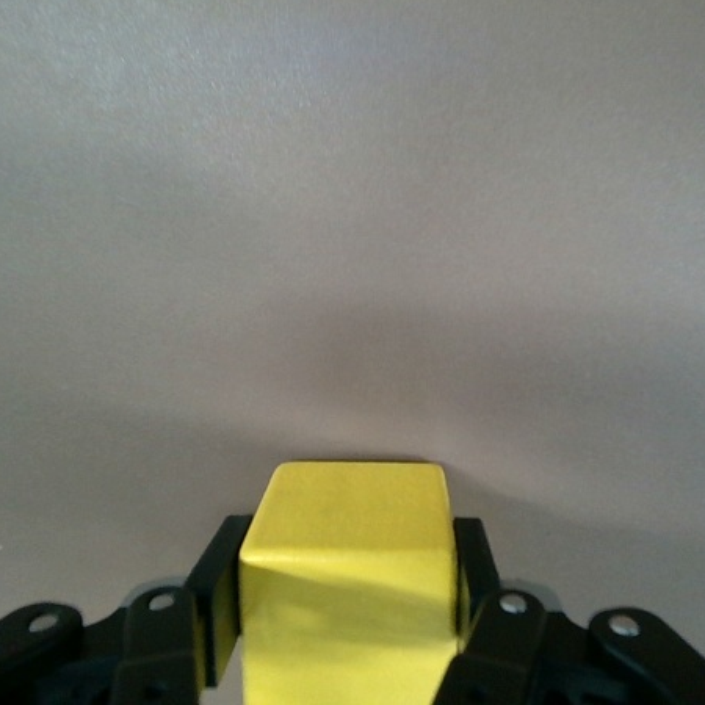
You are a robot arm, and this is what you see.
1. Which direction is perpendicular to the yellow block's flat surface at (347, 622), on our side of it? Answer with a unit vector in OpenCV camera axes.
(-0.03, 0.22, -0.97)
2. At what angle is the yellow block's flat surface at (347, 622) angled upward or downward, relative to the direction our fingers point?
4 deg down
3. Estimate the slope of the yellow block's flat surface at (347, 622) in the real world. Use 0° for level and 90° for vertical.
3 deg
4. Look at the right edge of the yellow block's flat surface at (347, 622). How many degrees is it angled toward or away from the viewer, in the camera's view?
2 deg toward
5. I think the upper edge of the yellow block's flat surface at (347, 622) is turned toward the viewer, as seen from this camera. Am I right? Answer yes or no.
yes
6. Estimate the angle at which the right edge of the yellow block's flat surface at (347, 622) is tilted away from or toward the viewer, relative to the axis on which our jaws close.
2 deg away
